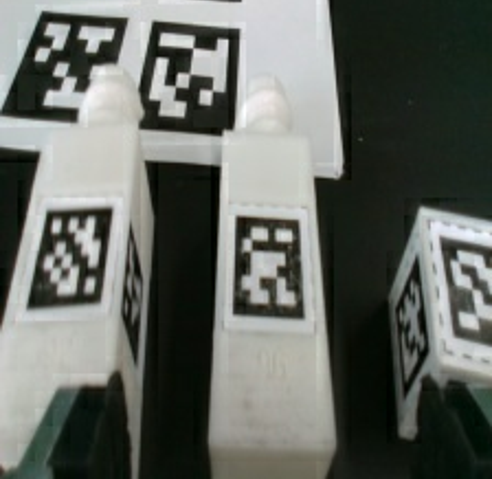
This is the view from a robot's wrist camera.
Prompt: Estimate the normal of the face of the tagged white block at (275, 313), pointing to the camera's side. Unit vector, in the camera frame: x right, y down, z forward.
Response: (0.01, -0.61, -0.79)

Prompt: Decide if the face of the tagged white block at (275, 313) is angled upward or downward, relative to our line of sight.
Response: up

